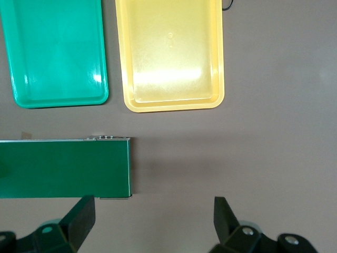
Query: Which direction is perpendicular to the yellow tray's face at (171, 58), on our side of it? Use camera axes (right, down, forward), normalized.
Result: (0.00, 0.13, -0.99)
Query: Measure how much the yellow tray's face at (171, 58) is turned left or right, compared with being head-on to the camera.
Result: Right by 1°.
